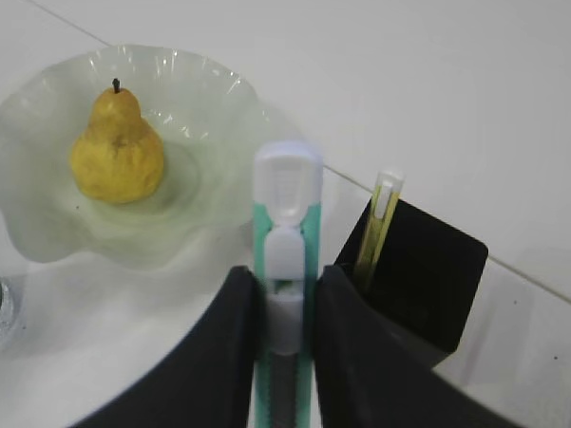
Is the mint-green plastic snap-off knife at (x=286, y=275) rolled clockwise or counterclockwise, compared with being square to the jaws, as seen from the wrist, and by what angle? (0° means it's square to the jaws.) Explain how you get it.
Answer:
Ends: upper (x=287, y=141); lower (x=285, y=427)
Axis, lower to upper (right, down, forward): x=0.01, y=-0.98, z=-0.20
Fingers: x=-0.03, y=-0.47, z=0.88
Result: 0°.
